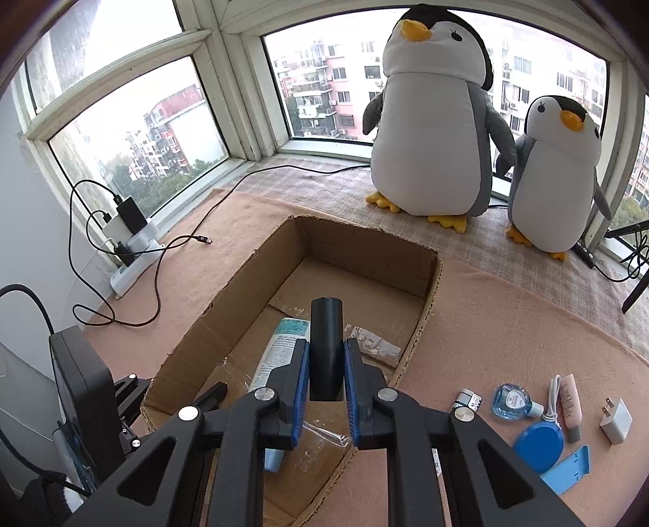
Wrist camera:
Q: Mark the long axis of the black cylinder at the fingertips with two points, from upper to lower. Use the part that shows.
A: x=325, y=297 and x=327, y=401
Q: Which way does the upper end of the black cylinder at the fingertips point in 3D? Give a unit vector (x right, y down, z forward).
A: x=-0.01, y=-0.90, z=0.43
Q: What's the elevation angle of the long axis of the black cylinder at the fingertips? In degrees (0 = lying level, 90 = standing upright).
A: 16°
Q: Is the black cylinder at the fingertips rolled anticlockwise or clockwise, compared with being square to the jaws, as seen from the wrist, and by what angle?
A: 1° anticlockwise
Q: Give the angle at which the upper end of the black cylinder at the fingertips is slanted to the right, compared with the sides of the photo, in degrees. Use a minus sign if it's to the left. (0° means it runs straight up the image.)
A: -1
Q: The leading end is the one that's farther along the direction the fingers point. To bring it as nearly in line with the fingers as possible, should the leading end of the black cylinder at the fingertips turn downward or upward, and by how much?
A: turn it 54° down
